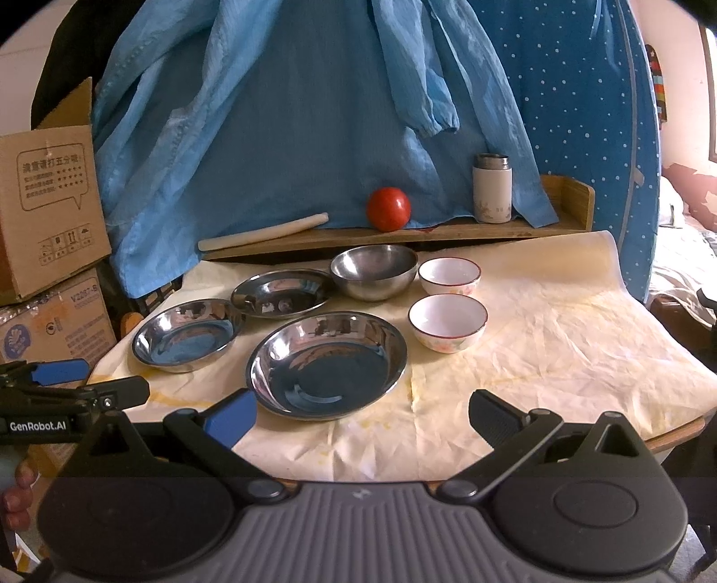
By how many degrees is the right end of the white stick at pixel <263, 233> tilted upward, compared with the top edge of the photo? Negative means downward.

13

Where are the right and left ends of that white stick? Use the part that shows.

<329, 220> and <199, 249>

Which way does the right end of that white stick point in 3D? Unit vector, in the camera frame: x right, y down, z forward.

[0.98, -0.18, 0.05]

